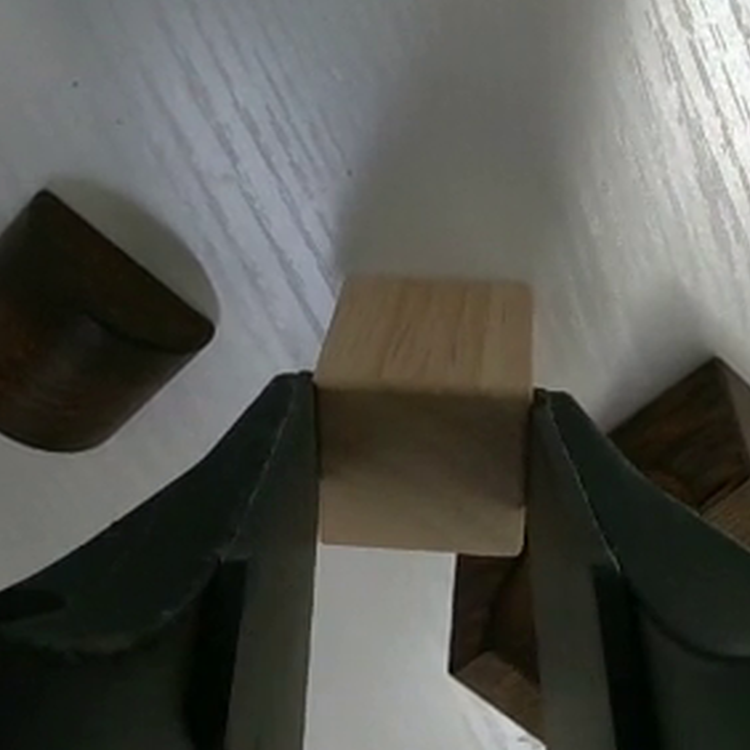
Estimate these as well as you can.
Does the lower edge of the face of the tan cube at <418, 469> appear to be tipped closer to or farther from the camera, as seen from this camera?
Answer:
Farther from the camera
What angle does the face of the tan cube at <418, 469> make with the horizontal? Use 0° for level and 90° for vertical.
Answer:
2°
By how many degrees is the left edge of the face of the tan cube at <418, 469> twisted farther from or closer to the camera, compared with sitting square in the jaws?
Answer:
5° farther from the camera
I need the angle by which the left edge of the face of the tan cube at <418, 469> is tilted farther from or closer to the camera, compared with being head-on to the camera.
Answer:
7° farther from the camera
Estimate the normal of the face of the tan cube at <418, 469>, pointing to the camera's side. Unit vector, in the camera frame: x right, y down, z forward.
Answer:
[-0.14, 0.53, -0.84]
